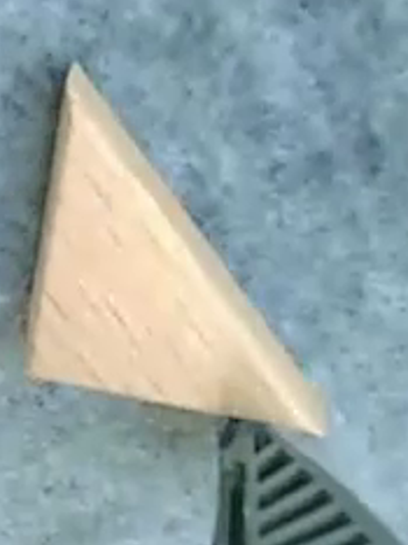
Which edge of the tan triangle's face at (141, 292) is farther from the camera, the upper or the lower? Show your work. Normal (right, down, forward): (0.03, 0.48, -0.88)
Result: lower
